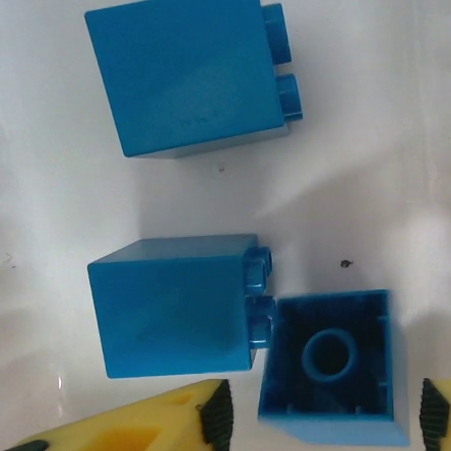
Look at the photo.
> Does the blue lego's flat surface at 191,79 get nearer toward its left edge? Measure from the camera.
no
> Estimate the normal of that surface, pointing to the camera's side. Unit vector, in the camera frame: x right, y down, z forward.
x=-0.20, y=0.18, z=-0.96
